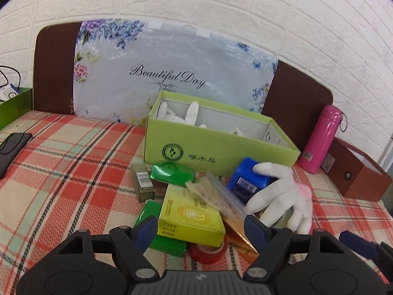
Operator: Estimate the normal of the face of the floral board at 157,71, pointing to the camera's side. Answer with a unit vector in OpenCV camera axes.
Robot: (0.03, 0.48, -0.88)
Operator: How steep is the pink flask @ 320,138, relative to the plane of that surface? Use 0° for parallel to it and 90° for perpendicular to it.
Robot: 8 deg
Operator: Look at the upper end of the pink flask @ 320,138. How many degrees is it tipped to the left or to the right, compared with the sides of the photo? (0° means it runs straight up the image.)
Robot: Right by 26 deg
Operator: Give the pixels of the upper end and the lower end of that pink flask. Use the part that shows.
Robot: 335,107 and 304,169
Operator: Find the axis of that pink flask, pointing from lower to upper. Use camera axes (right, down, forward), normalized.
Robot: (0.35, -0.89, -0.31)
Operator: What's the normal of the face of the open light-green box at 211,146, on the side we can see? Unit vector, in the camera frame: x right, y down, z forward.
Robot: (0.03, 0.54, -0.84)
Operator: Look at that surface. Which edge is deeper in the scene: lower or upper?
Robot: Lower
